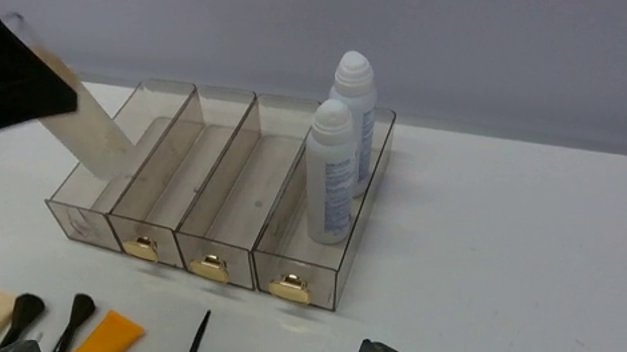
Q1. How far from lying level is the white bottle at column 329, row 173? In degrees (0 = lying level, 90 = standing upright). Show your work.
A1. Ends: upper column 332, row 100; lower column 326, row 243
Axis, lower to upper (right, down, forward): (0.00, -0.76, -0.65)
Up: (-0.02, -0.72, -0.70)
Result: 87 degrees.

